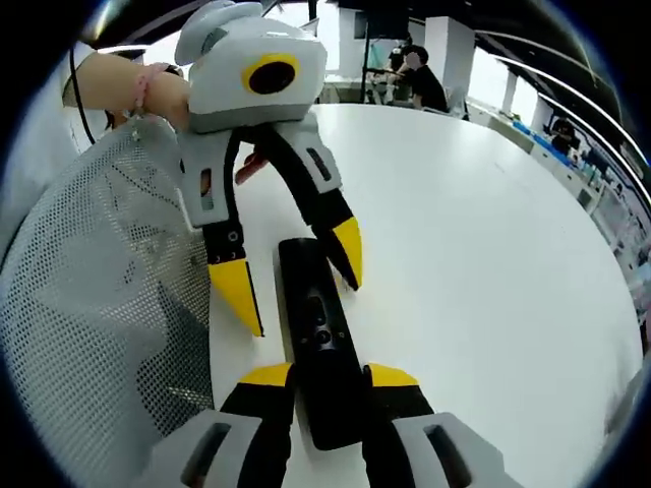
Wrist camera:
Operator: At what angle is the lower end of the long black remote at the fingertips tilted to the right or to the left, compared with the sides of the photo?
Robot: 12° to the right
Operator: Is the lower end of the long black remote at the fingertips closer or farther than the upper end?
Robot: closer
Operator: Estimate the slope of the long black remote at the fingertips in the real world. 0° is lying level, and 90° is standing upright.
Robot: 4°
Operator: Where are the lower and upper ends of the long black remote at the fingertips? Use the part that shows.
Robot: (x=345, y=446) and (x=301, y=237)
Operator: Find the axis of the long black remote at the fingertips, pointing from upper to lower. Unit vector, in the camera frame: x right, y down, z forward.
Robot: (0.20, 0.68, -0.71)
